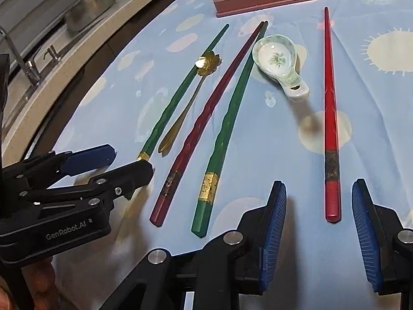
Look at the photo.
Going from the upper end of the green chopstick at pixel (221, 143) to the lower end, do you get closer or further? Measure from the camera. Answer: closer
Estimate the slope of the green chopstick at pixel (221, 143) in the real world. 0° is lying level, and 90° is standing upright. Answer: 2°
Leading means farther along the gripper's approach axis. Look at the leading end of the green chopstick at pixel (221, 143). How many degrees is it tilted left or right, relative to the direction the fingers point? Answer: 1° right
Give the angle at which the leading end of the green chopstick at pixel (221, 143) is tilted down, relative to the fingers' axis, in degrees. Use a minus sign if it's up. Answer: -33
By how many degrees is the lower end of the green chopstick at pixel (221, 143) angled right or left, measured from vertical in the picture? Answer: 17° left
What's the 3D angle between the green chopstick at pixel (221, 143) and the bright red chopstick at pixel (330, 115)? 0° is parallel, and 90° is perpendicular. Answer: 1°
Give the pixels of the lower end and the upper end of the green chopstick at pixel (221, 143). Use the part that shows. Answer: (197, 236) and (254, 52)
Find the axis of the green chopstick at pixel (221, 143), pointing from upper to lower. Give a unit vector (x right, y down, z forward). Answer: [-0.28, 0.81, -0.52]
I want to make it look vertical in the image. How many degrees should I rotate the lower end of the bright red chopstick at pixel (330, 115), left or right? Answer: turn it 2° left
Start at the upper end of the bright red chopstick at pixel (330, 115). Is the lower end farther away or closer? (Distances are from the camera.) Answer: closer
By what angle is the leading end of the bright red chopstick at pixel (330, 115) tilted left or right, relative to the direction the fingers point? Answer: 0°
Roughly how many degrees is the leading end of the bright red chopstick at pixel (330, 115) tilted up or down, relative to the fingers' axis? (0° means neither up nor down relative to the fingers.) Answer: 34° up
